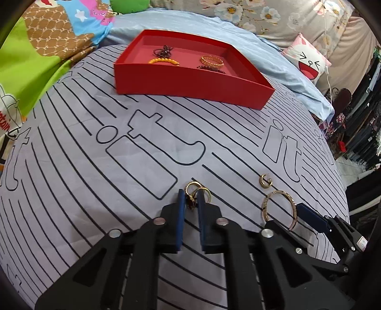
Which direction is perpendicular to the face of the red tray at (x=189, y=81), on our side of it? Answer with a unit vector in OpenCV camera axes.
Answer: [0.10, 0.88, -0.46]
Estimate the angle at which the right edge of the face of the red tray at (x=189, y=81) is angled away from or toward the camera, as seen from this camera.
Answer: 6 degrees away
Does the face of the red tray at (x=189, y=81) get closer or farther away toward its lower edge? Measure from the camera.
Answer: Farther away
